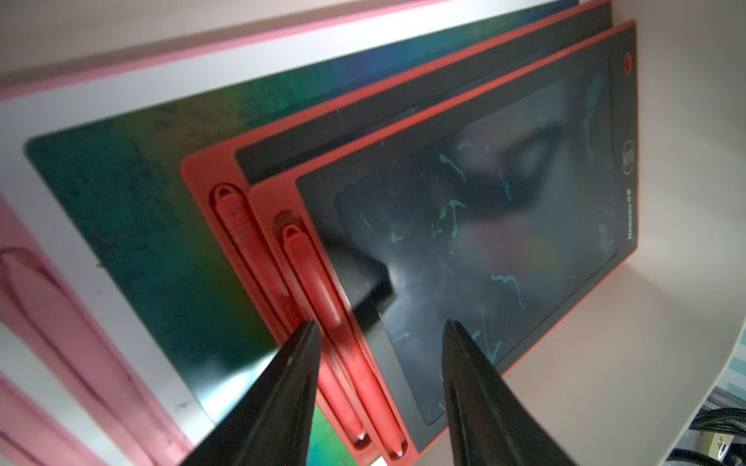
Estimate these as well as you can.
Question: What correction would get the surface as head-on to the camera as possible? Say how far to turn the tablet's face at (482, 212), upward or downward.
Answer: turn it upward by 13 degrees

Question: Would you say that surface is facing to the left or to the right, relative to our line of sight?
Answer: to the right

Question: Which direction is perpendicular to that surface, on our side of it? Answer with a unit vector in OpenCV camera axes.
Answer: x=0.39, y=0.22, z=-0.89

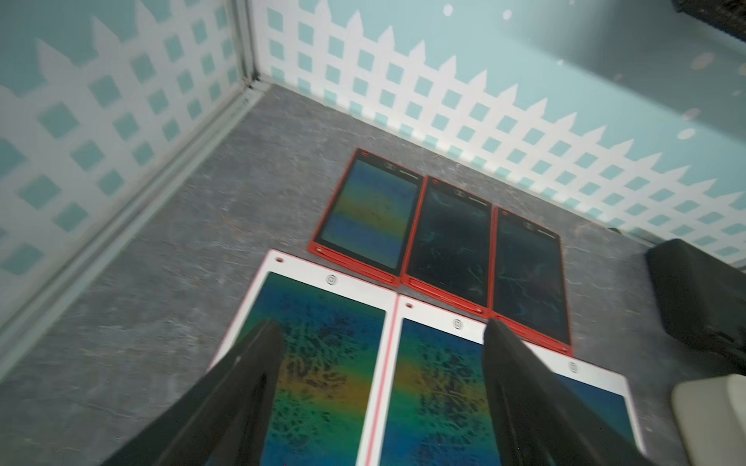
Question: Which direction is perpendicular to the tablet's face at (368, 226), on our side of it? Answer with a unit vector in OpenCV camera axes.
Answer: x=0.24, y=-0.59, z=-0.77

